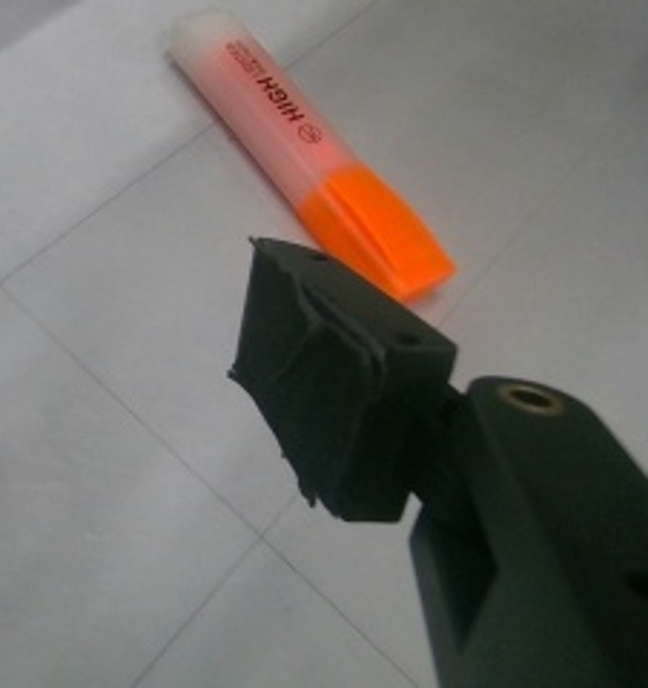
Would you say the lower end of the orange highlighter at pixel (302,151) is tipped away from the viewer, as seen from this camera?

No.

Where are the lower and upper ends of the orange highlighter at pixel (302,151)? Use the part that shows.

(422,293) and (184,12)

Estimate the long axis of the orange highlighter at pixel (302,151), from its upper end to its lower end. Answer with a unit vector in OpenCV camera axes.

(0.55, 0.82, -0.17)

